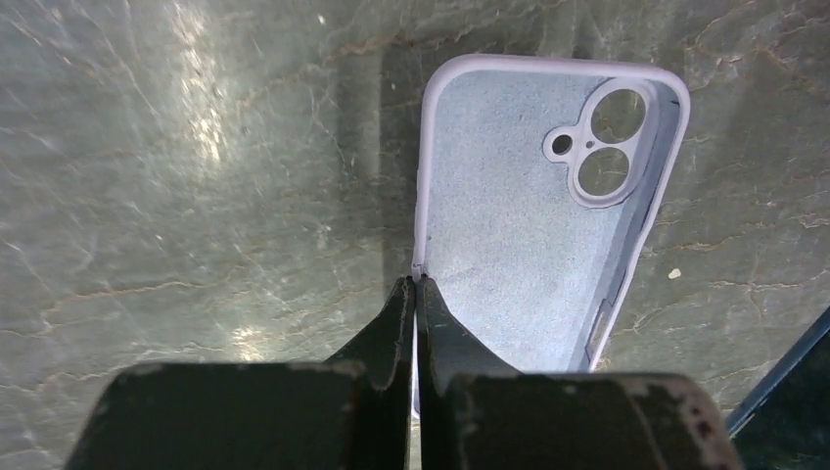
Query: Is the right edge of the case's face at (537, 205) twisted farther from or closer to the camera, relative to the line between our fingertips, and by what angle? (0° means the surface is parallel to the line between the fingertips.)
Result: 10° farther from the camera
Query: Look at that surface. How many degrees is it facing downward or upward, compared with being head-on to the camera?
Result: 27° downward
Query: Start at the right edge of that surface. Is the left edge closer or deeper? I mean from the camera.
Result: Closer
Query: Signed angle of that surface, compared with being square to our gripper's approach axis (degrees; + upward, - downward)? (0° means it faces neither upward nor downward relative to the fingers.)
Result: 22
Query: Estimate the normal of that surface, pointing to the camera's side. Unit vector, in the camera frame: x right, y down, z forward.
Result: (0.16, 0.47, -0.87)
